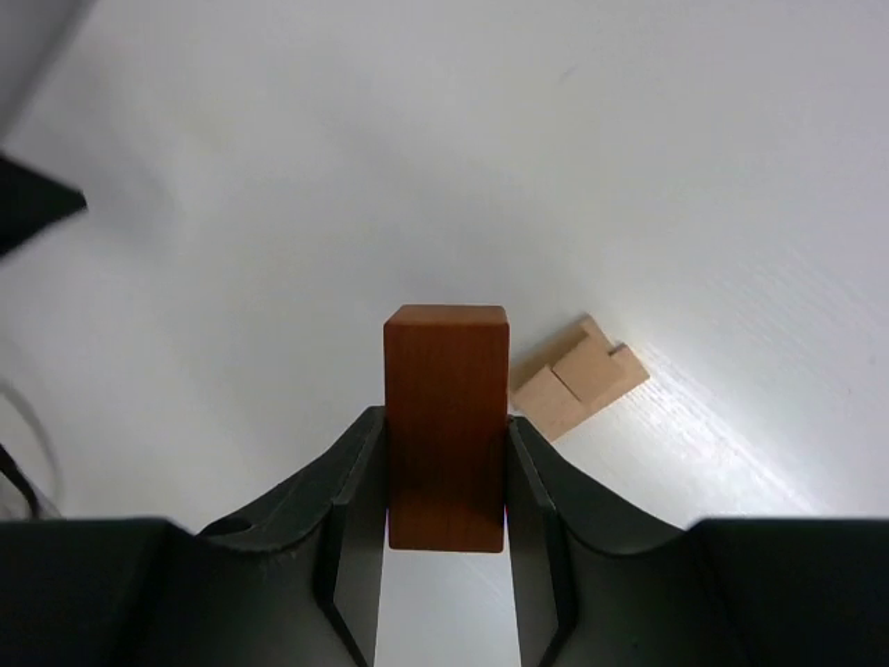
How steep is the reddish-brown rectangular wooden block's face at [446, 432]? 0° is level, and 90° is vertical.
12 degrees
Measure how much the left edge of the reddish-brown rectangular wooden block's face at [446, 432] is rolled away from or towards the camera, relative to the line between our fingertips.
away from the camera by 3 degrees
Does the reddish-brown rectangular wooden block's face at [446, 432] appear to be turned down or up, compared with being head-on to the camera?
down
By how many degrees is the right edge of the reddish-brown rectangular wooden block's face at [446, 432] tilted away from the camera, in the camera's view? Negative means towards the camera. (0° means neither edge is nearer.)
-4
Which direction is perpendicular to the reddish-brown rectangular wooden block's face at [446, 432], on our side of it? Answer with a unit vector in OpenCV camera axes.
x=-0.07, y=0.18, z=-0.98
